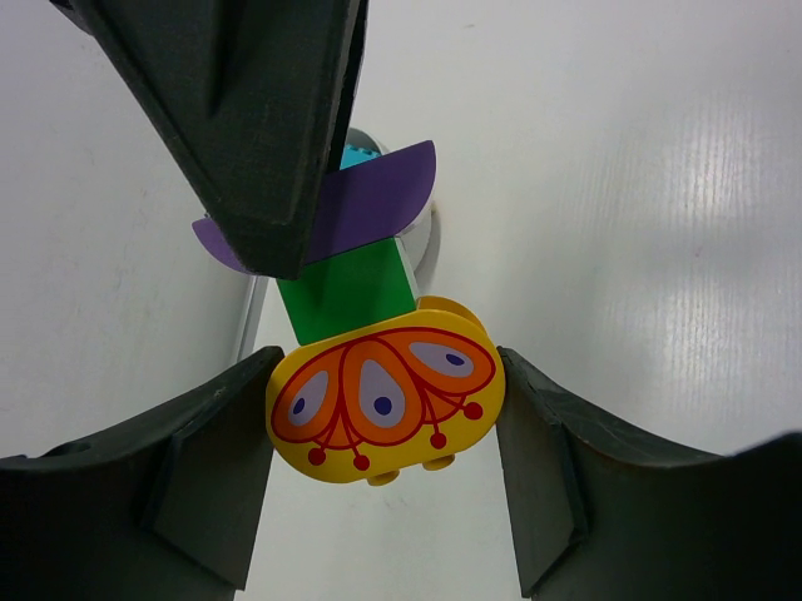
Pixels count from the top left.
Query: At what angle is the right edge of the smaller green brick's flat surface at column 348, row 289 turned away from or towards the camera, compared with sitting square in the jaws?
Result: 0°
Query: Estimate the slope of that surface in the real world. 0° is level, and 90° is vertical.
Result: 38°
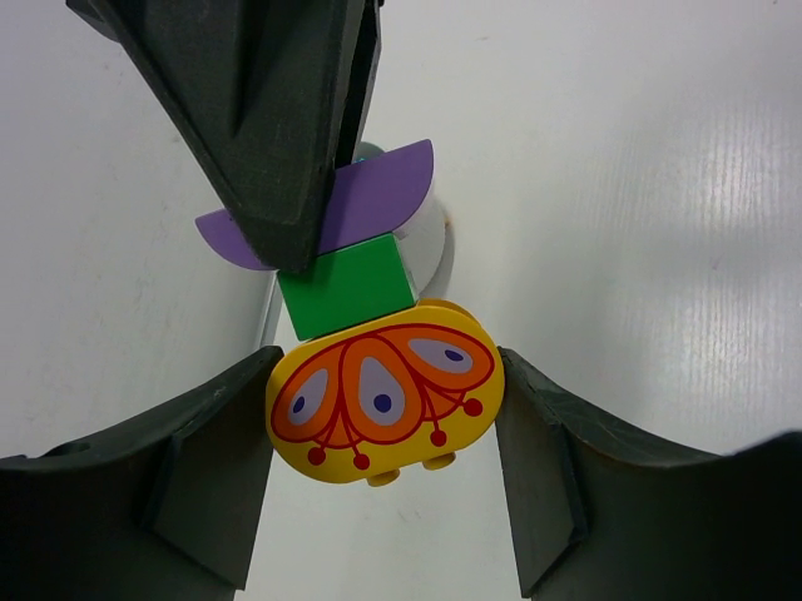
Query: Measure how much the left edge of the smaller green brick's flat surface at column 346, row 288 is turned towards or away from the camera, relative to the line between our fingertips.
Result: 4° away
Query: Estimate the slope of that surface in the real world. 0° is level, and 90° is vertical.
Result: 35°
